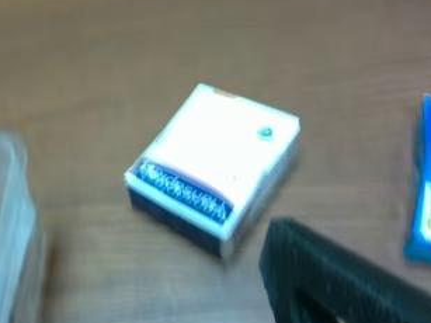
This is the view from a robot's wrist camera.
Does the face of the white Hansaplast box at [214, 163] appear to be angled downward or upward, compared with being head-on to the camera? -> Up.
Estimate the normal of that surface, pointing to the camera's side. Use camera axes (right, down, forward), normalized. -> [-0.02, -0.61, -0.79]
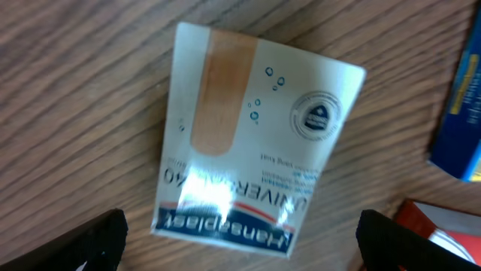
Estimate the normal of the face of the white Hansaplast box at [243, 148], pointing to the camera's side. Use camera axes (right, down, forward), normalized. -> [-0.01, 0.34, -0.94]
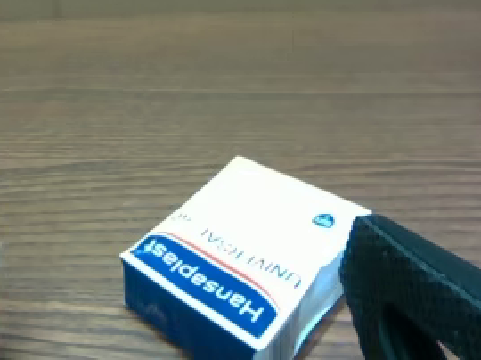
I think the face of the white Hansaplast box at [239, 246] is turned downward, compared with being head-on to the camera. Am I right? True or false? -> False.
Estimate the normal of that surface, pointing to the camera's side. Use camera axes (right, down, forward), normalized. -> [0.02, -0.79, -0.61]
